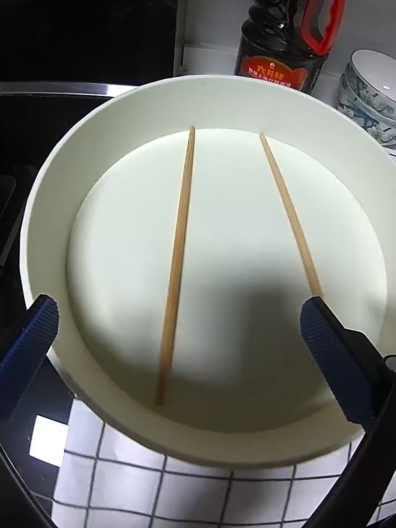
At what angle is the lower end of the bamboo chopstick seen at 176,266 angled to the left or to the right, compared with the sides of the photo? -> 7 degrees left
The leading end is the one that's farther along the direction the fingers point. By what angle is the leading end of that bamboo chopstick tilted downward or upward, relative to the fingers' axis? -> 42 degrees up
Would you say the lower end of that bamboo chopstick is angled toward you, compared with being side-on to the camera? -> yes
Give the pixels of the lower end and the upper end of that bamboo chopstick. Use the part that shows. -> 160,405 and 192,126
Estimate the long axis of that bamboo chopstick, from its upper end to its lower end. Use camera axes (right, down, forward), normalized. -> [-0.07, 0.92, -0.40]
